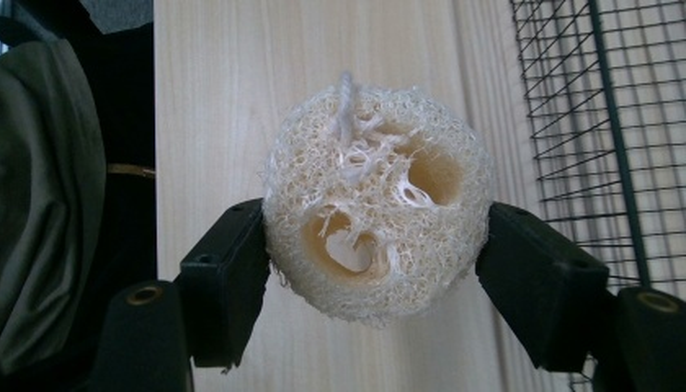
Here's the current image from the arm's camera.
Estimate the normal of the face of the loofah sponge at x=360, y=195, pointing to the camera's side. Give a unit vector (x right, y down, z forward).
(-0.02, 0.10, -1.00)
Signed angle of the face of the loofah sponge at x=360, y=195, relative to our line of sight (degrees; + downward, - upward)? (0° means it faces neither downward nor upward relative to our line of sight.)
5
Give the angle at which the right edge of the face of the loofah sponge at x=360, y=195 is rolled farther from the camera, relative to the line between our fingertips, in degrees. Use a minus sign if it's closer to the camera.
-2
